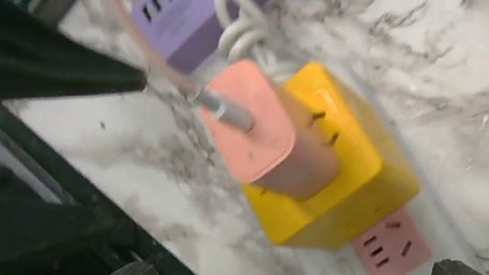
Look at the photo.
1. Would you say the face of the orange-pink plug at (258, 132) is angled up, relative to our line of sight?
yep
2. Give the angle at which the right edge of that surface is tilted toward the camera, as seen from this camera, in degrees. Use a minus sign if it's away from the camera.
30
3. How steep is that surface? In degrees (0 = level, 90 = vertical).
4°
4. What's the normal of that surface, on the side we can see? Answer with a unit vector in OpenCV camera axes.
(-0.52, -0.21, -0.83)
